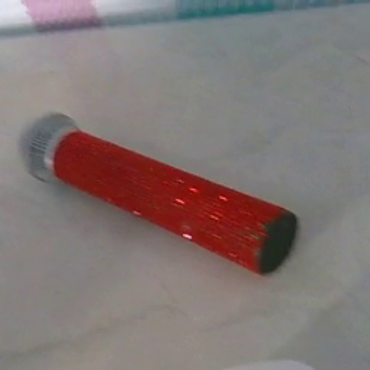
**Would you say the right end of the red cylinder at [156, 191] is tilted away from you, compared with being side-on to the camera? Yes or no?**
no

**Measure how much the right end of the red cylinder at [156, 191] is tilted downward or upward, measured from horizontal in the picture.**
25° down

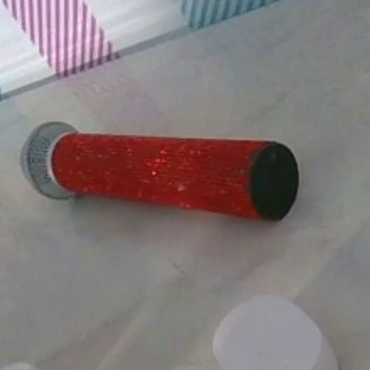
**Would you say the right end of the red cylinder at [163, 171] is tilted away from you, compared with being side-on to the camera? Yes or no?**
no

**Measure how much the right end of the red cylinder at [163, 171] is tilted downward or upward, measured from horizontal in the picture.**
4° down

